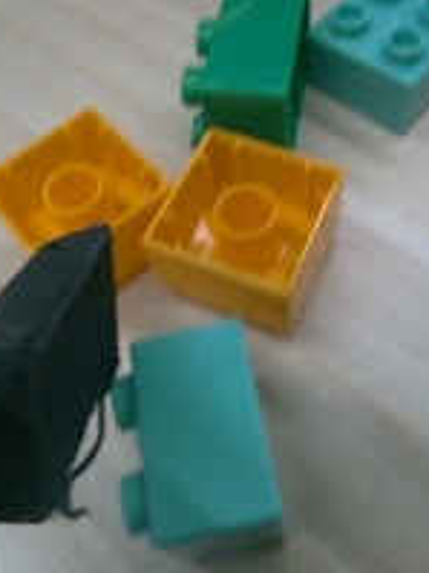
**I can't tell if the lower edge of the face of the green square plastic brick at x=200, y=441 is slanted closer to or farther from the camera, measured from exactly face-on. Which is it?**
Closer to the camera

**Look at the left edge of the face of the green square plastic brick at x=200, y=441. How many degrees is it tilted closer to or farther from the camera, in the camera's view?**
Farther from the camera by 6°

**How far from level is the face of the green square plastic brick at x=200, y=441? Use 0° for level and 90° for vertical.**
2°

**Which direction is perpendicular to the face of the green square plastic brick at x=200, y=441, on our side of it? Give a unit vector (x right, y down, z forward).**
[-0.08, -0.47, -0.88]

